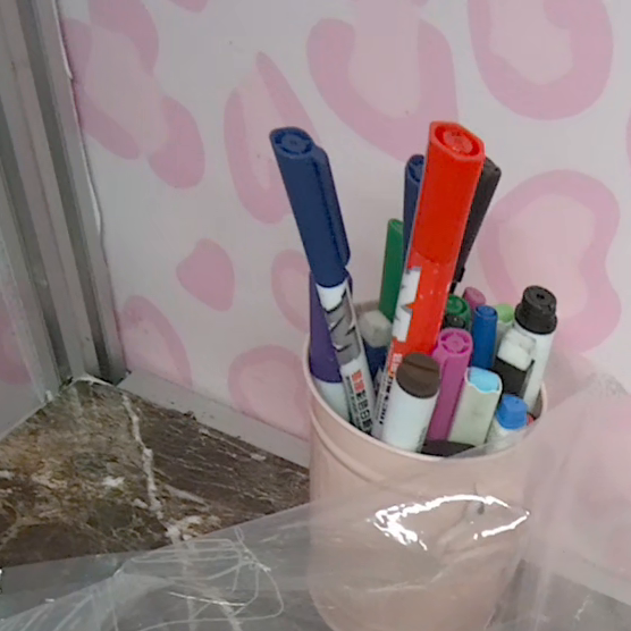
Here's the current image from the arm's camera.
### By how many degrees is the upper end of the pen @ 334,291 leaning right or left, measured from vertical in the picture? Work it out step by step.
Ends: upper 295,126; lower 368,432
Result: Left by 13 degrees.

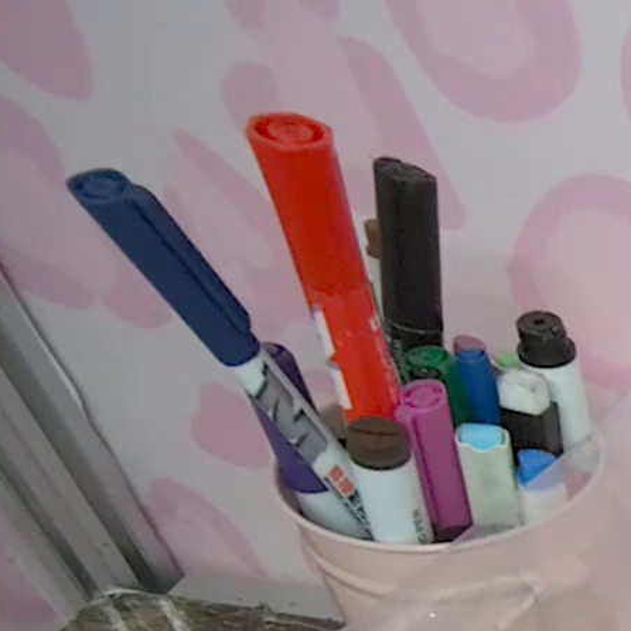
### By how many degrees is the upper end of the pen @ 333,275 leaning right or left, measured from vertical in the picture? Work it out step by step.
Ends: upper 282,113; lower 378,418
Result: Left by 17 degrees.

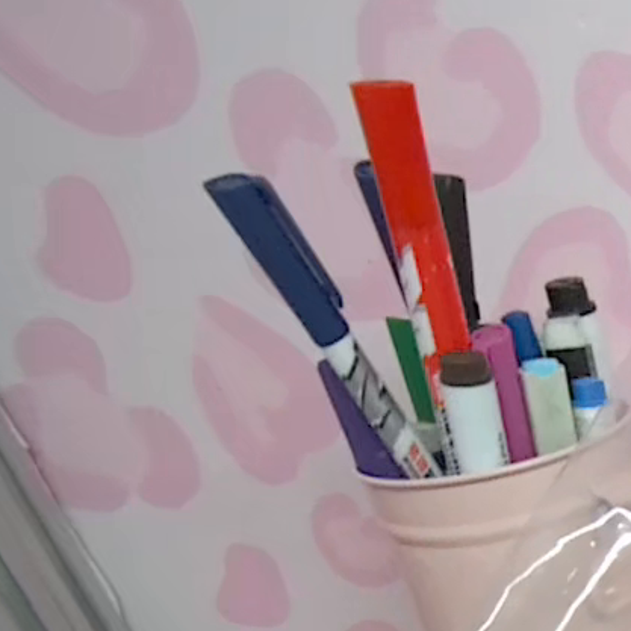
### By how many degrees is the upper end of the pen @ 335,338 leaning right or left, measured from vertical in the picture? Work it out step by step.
Ends: upper 228,170; lower 425,482
Result: Left by 32 degrees.

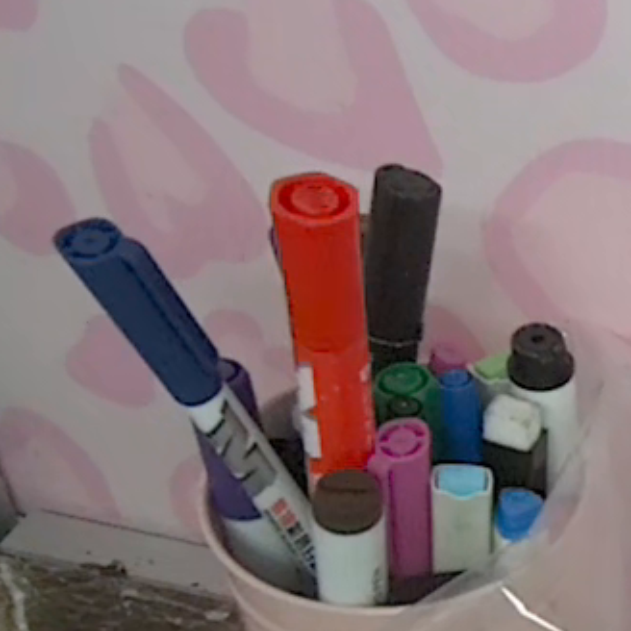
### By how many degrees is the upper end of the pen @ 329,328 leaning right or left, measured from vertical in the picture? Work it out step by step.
Ends: upper 308,174; lower 350,475
Result: Left by 8 degrees.

